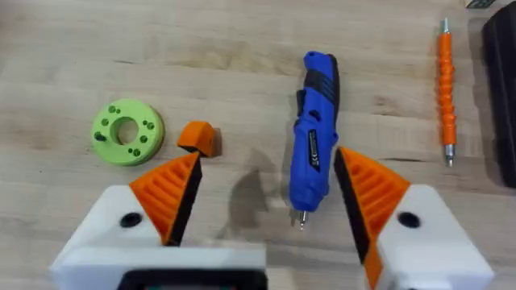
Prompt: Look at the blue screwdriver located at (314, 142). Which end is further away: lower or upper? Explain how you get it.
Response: Ends: upper (325, 52); lower (302, 230)
Axis, lower to upper (right, down, forward): x=0.17, y=-0.96, z=0.22
Result: the upper end

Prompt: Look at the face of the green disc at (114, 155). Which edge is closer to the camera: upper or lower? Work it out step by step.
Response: Normal (right, down, forward): x=-0.03, y=-0.19, z=-0.98
Result: the lower edge

